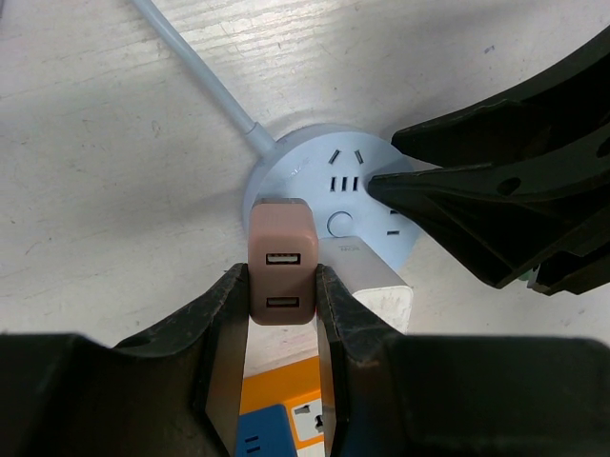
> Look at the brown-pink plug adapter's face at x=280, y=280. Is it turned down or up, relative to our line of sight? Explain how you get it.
Normal (right, down, forward): (0.08, 0.33, -0.94)
Result: down
